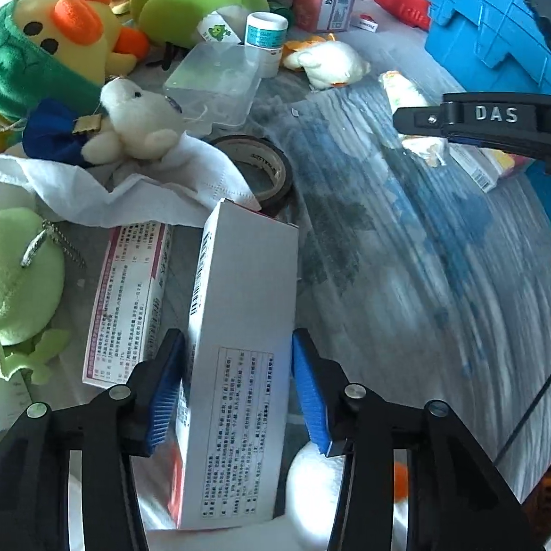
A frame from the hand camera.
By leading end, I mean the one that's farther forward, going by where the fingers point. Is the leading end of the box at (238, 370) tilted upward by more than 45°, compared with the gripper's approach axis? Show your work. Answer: Ends: upper (252, 202); lower (221, 534)
Axis, lower to upper (right, down, forward): x=0.05, y=-0.95, z=0.31
Fingers: x=-0.13, y=-0.32, z=0.94
Result: Yep.
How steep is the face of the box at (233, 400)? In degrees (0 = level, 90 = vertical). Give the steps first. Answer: Normal (right, down, forward): x=0.38, y=-0.24, z=-0.89
Up: x=0.20, y=-0.34, z=-0.92
Result: 12°.
